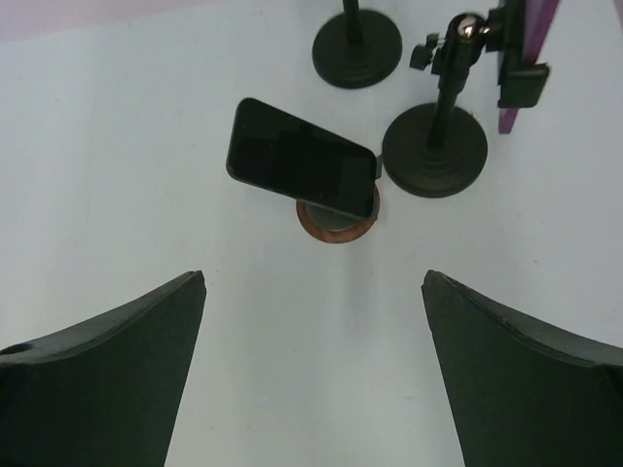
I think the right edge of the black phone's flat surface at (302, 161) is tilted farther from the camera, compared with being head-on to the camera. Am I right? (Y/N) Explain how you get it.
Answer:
Normal (right, down, forward): x=0.58, y=-0.14, z=-0.81
Result: Y
